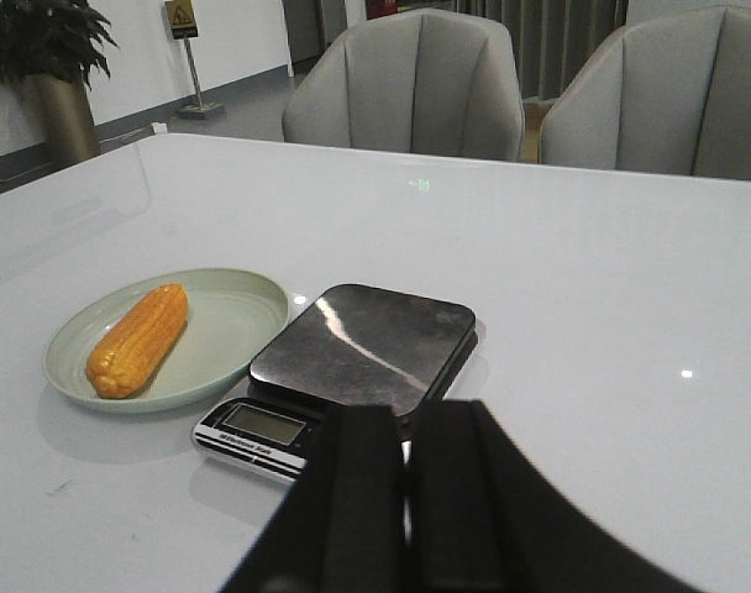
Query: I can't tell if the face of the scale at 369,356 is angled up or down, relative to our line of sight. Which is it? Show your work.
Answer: Normal (right, down, forward): (-0.08, -0.85, -0.52)
Result: up
